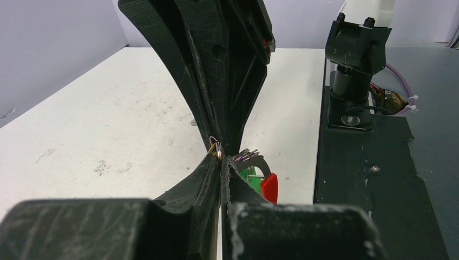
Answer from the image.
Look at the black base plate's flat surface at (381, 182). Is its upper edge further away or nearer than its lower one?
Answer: Further away.
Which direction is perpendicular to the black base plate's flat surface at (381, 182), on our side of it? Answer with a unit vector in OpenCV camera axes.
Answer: x=-0.12, y=-0.75, z=-0.65
